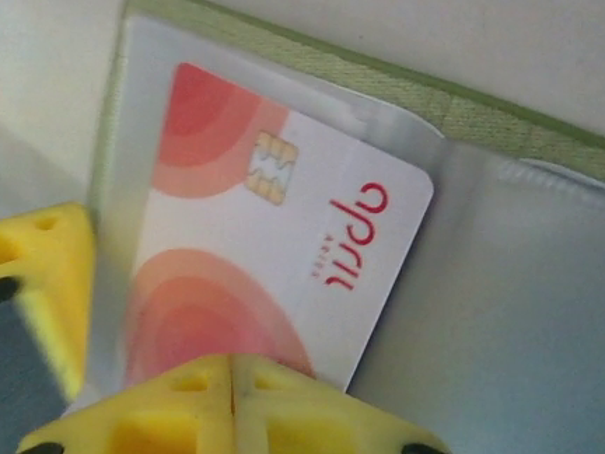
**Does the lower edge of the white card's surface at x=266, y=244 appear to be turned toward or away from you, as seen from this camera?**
Away

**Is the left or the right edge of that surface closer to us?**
Right

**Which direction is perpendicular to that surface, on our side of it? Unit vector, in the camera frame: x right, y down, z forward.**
x=-0.53, y=0.22, z=-0.82

